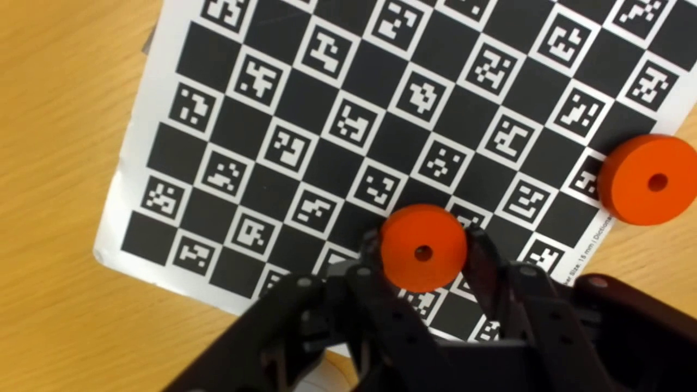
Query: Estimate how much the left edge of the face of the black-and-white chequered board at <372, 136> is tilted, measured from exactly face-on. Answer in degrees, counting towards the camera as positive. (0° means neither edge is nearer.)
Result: 3
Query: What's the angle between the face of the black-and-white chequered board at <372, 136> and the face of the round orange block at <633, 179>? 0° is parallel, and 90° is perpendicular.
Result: 2 deg
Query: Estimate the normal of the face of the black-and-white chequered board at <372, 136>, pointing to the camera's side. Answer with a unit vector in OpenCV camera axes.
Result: [0.00, 0.28, -0.96]
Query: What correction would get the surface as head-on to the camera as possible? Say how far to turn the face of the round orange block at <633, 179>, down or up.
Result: turn it 16 deg up
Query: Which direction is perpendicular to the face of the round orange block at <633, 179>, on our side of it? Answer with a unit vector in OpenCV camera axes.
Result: [-0.02, 0.26, -0.96]
